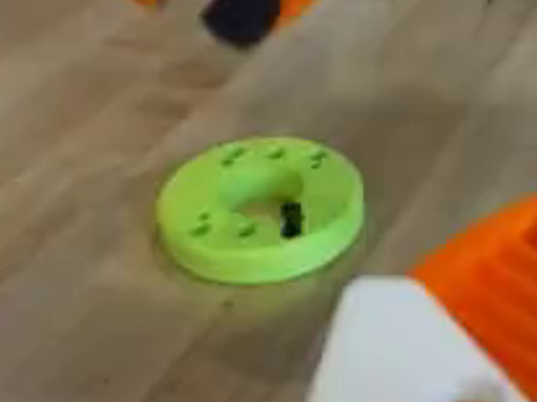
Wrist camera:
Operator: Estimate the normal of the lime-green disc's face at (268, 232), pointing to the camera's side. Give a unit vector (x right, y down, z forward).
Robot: (-0.15, -0.79, -0.60)
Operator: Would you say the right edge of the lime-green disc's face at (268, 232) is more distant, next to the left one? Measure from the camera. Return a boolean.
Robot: False
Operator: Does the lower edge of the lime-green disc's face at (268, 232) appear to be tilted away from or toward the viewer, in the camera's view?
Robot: Toward the viewer.
